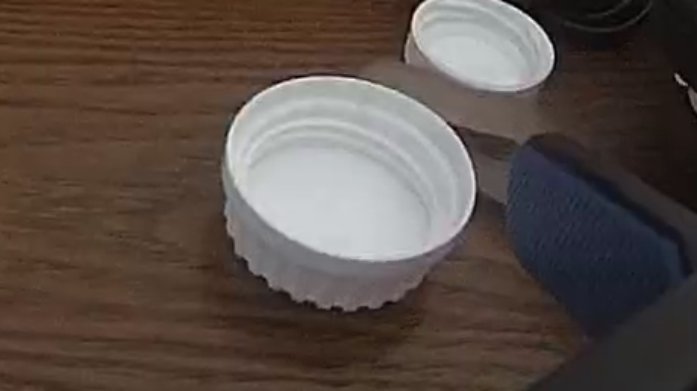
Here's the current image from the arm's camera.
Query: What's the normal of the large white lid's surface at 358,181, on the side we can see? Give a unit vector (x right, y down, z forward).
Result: [0.16, -0.53, -0.83]
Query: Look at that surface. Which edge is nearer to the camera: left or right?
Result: Left.
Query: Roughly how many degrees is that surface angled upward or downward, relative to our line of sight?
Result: 33° up.
